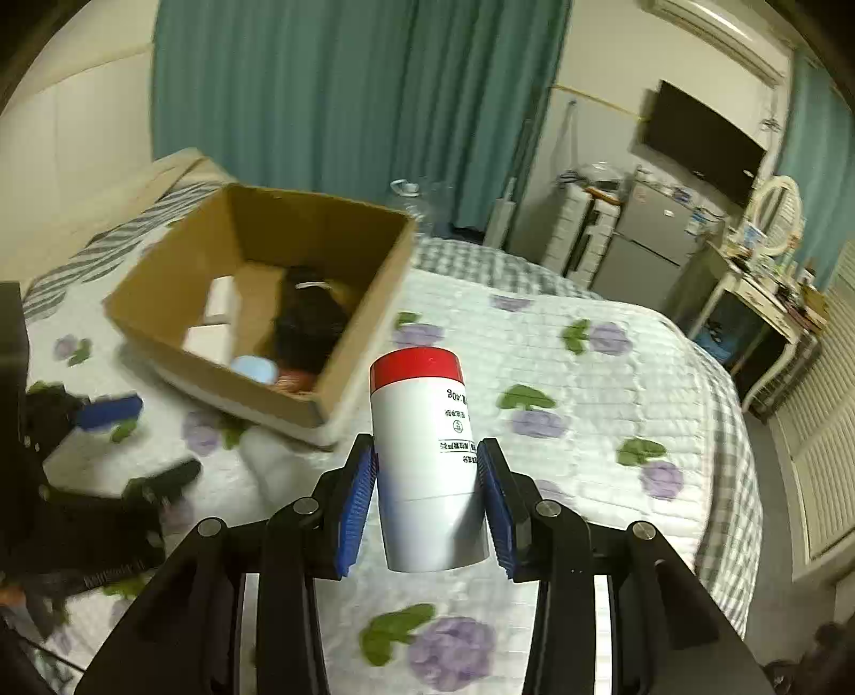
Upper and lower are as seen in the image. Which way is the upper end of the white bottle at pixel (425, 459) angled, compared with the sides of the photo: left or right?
left
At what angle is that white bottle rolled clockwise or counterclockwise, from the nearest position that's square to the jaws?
counterclockwise by 10°
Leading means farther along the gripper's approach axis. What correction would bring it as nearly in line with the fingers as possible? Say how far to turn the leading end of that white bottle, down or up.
turn it down by 57°
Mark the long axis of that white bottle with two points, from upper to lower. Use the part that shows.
(410, 347) and (442, 570)
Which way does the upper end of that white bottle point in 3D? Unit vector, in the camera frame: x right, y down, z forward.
[-0.14, -0.93, 0.34]
